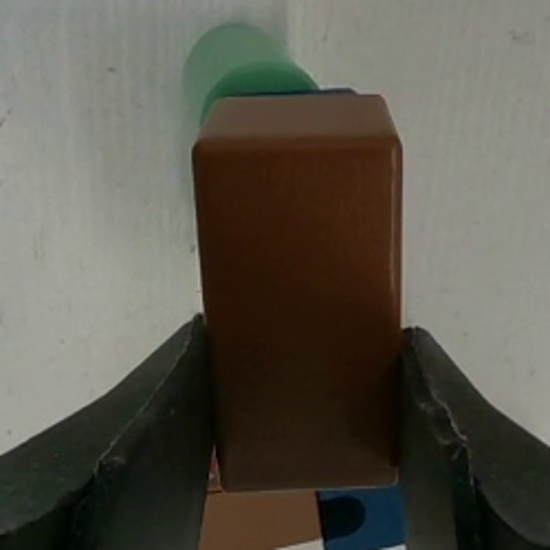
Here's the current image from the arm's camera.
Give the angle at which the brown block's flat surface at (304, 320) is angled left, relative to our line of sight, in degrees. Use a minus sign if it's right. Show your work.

Normal (right, down, forward): x=0.02, y=0.41, z=-0.91
Result: -3

